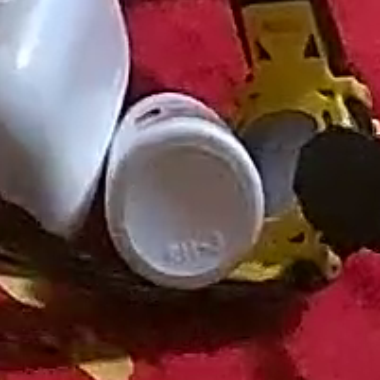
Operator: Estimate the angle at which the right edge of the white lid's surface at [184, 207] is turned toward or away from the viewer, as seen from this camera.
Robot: Away from the viewer by 6°
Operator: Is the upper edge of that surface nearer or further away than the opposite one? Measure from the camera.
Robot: Nearer
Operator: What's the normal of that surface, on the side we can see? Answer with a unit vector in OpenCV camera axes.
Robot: x=0.11, y=0.39, z=-0.92
